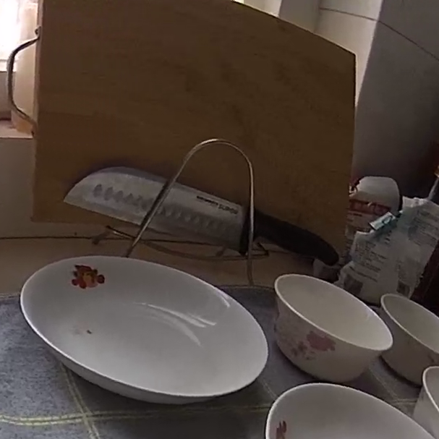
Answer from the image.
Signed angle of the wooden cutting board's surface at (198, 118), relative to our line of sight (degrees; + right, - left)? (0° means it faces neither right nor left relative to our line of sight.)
32
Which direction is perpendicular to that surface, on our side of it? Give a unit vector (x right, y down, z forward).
x=0.56, y=0.07, z=-0.83
